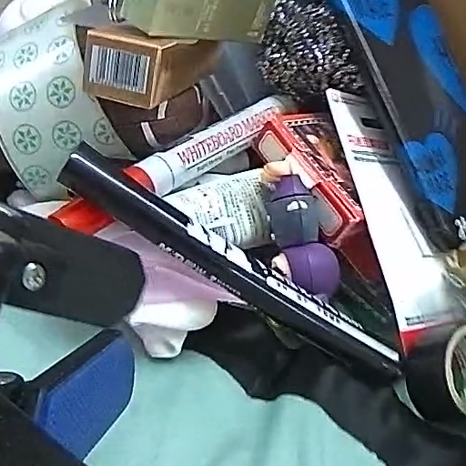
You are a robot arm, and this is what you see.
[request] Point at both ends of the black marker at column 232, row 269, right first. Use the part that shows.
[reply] column 401, row 373 and column 67, row 160
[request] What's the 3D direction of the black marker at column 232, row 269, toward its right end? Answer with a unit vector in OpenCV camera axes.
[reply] [0.82, 0.54, 0.20]
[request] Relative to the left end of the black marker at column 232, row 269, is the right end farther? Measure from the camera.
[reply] yes
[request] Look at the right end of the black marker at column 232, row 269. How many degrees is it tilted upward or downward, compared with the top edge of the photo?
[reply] downward by 33 degrees
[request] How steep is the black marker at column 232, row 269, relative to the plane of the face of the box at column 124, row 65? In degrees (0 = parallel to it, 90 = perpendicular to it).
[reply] 12 degrees
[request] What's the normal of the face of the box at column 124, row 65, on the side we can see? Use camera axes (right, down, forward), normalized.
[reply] [-0.28, 0.37, -0.88]
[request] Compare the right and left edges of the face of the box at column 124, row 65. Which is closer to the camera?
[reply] the right edge
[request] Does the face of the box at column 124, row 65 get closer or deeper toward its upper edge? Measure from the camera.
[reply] closer
